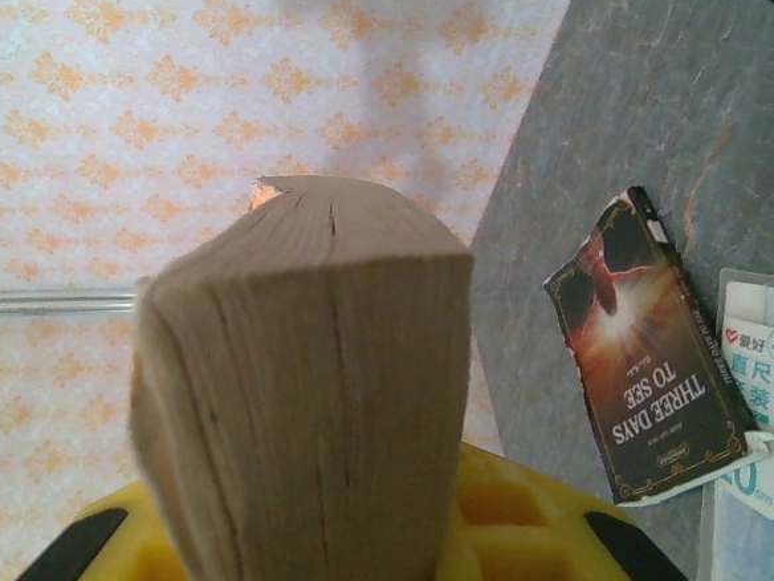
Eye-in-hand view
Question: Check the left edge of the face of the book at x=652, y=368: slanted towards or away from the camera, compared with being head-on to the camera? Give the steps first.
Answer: Normal (right, down, forward): (-0.98, -0.02, -0.18)
Result: away from the camera

